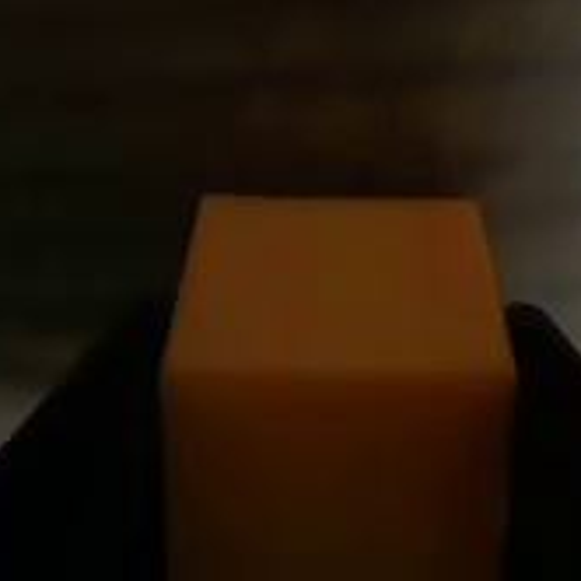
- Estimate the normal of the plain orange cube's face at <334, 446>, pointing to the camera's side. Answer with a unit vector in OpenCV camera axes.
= [-0.01, 0.41, -0.91]
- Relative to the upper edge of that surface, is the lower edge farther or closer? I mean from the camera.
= Farther.
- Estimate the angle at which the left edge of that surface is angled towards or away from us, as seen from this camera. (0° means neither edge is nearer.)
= Towards us by 2°.
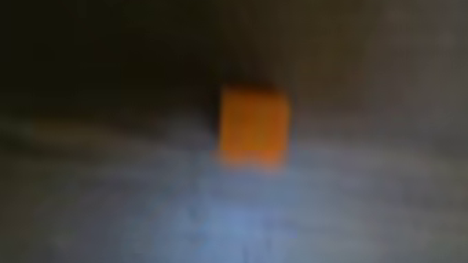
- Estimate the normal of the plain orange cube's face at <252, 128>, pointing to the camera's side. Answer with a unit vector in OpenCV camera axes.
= [0.02, 0.16, -0.99]
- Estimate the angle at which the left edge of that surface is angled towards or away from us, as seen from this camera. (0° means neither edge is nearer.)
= Towards us by 3°.
